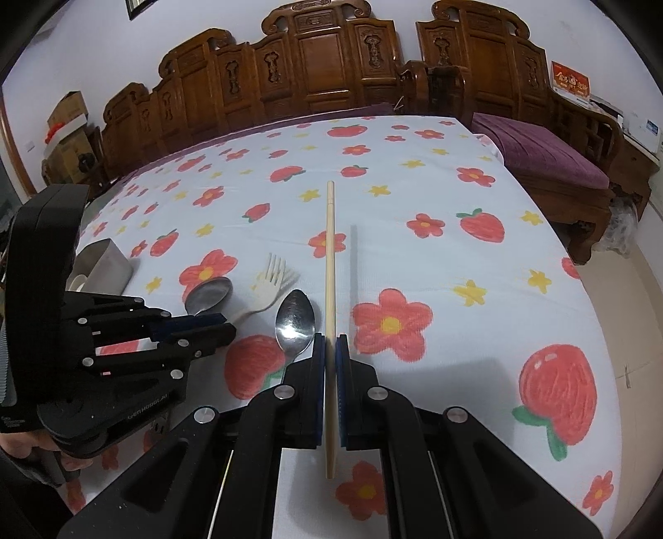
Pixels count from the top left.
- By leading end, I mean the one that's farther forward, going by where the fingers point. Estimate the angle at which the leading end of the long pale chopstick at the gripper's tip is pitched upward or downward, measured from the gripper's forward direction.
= Up by 41 degrees.
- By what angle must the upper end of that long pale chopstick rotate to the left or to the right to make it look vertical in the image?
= 0 degrees.
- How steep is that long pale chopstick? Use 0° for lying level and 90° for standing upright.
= 6 degrees.
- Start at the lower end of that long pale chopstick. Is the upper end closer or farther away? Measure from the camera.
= Farther away.
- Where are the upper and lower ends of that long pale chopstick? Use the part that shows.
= (330, 180) and (331, 478)
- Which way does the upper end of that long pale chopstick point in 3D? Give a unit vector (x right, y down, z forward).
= [0.00, -0.81, 0.59]
